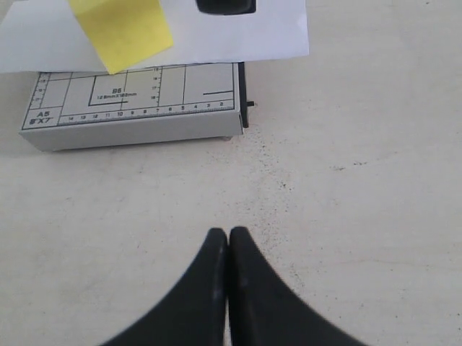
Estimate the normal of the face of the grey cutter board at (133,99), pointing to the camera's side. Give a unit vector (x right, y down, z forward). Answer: (-0.15, -0.46, -0.88)
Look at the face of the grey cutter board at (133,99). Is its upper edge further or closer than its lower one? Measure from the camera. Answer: further
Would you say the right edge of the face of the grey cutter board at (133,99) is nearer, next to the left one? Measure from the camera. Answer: yes
